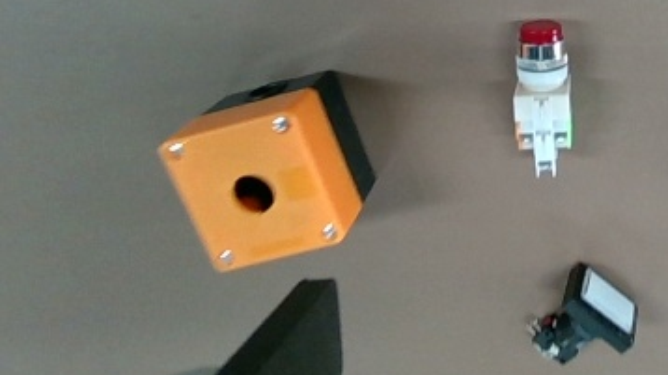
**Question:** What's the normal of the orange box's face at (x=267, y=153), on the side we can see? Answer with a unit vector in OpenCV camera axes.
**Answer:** [-0.30, 0.46, -0.84]

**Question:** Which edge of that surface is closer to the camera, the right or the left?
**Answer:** right

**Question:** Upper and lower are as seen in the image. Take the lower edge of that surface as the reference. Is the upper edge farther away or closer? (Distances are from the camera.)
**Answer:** closer

